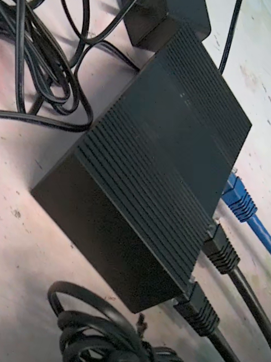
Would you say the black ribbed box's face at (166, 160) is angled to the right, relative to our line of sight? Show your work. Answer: Normal (right, down, forward): [0.71, -0.45, -0.55]
Result: Yes
